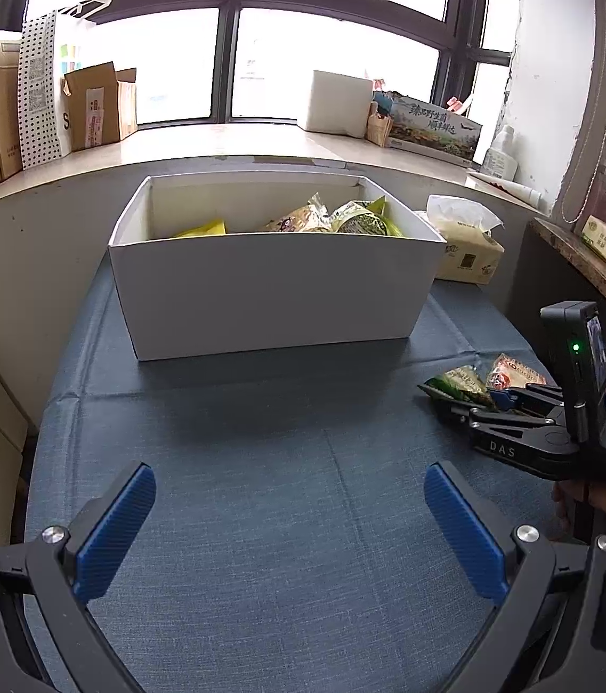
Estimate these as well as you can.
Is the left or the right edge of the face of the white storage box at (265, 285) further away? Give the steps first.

Normal (right, down, forward): [0.24, 0.69, -0.68]
Result: right

